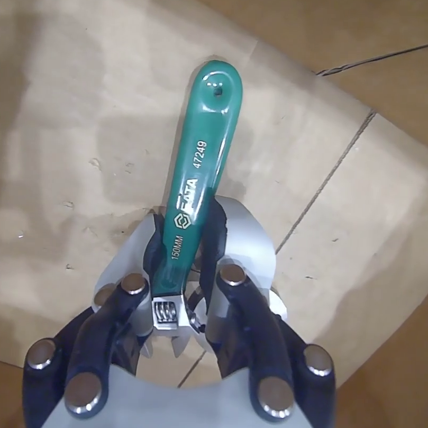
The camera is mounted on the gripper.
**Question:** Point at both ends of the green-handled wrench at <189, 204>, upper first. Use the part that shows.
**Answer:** <223, 61> and <156, 340>

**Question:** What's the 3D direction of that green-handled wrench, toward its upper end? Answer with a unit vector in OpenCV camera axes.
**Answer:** x=0.25, y=-0.94, z=-0.24

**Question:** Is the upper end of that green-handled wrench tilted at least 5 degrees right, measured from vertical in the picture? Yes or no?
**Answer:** yes

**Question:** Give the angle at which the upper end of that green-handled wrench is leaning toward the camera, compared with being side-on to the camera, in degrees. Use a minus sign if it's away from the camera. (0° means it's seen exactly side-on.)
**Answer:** 18

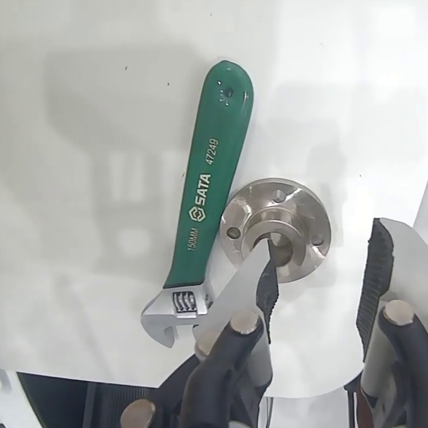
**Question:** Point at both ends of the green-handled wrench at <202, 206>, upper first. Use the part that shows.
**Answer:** <231, 62> and <176, 347>

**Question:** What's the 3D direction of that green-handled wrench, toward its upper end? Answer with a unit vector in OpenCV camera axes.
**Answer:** x=0.19, y=-0.91, z=-0.38

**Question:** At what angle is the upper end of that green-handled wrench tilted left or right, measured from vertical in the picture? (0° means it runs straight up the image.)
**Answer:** right by 11 degrees

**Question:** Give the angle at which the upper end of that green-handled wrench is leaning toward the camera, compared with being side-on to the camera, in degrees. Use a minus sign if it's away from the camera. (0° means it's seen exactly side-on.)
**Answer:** 26

